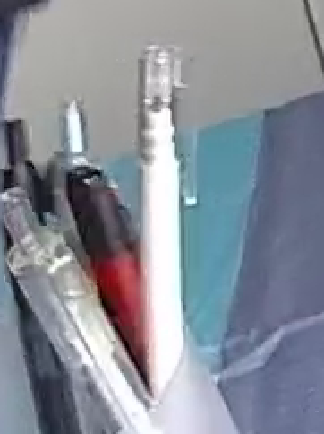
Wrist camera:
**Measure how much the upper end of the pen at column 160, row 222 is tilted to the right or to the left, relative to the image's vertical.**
1° to the left

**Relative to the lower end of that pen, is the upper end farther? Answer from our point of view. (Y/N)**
N

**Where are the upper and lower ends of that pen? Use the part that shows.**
column 161, row 47 and column 169, row 397

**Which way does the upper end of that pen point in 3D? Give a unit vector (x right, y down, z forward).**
(-0.04, -0.92, -0.39)

